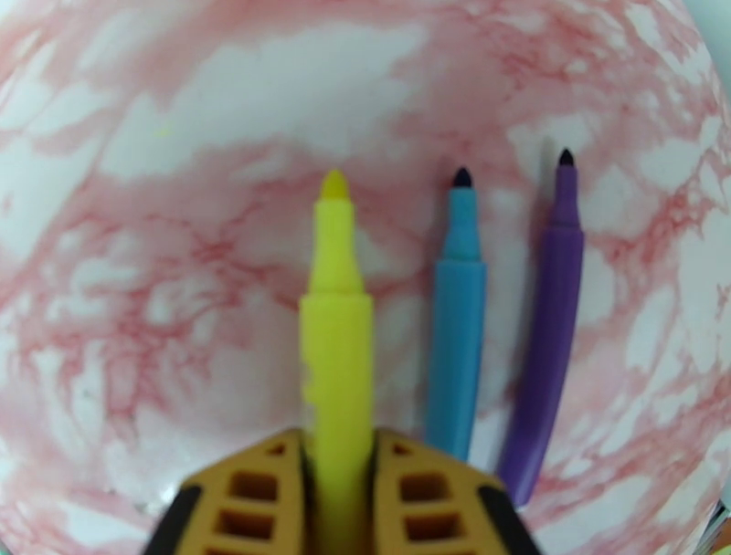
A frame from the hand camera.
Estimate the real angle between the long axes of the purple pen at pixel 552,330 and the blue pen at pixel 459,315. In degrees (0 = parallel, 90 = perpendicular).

4 degrees

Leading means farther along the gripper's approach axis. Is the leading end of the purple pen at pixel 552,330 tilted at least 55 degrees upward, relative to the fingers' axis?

yes

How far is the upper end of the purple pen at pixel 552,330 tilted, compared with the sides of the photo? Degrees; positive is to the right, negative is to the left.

10

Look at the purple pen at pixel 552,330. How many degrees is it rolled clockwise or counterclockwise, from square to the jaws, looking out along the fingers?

CW by 8 degrees

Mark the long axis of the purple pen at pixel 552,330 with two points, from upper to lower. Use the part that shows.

565,150 and 504,503

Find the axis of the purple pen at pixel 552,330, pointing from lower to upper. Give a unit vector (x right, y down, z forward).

x=0.12, y=-0.99, z=-0.04

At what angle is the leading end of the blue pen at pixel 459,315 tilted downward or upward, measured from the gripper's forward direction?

up by 62 degrees

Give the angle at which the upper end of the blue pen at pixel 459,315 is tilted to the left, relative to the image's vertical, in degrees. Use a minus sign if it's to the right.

-4

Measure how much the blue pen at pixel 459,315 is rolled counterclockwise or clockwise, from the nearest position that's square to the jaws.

CW by 3 degrees

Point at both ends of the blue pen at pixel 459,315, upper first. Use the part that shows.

463,168 and 442,459

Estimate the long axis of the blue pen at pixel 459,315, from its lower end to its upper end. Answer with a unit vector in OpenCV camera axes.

x=0.04, y=-1.00, z=-0.03

